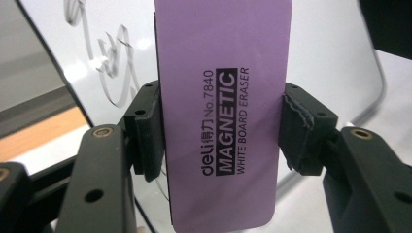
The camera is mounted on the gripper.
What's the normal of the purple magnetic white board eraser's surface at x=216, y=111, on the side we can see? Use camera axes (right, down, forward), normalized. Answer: (0.09, 0.20, -0.98)
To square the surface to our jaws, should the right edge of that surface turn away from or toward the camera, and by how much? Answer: Turn it 5° toward the camera
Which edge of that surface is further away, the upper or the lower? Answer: Lower
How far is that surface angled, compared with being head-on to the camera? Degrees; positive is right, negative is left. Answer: 8
